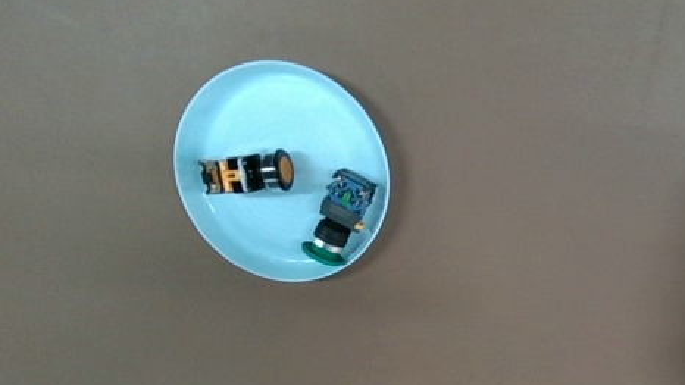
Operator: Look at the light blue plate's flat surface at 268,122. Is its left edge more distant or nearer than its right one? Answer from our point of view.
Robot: More distant.
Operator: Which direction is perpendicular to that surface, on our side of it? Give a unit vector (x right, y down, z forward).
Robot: (-0.27, 0.15, -0.95)
